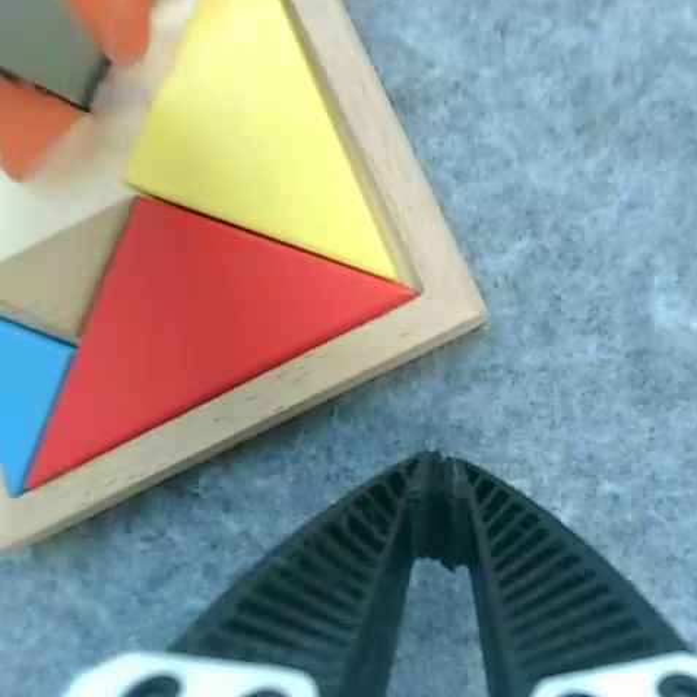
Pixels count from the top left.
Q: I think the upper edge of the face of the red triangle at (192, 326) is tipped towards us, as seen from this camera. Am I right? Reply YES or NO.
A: NO
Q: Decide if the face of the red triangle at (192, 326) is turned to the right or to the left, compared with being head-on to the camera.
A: left
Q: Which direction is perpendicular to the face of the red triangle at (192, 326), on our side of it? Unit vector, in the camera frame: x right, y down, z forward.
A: x=-0.34, y=-0.11, z=-0.93
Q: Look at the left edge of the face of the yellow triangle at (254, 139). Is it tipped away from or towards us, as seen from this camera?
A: away
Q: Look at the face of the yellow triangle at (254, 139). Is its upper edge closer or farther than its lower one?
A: farther
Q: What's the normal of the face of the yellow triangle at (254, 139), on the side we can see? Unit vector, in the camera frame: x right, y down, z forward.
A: x=-0.33, y=-0.11, z=-0.94
